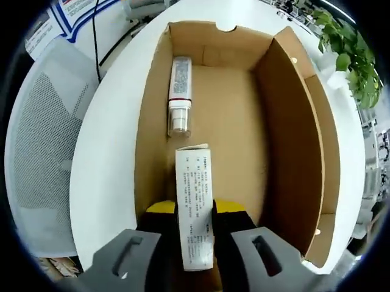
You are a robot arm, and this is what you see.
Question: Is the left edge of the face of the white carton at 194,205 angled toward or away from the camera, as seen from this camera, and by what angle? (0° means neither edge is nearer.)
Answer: Toward the camera by 3°.

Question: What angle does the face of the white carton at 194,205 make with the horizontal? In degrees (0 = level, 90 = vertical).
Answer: 5°.

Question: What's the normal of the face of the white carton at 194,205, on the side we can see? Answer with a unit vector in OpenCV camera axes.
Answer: x=0.06, y=-0.27, z=-0.96

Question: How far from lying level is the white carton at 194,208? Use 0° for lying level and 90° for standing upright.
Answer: 4°.

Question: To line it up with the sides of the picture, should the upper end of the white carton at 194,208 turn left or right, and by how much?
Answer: Turn it right by 2°.

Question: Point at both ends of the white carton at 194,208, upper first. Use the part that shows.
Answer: 192,144 and 197,270

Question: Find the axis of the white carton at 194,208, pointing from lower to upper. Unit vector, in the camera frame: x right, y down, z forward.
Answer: x=-0.04, y=-0.96, z=0.26

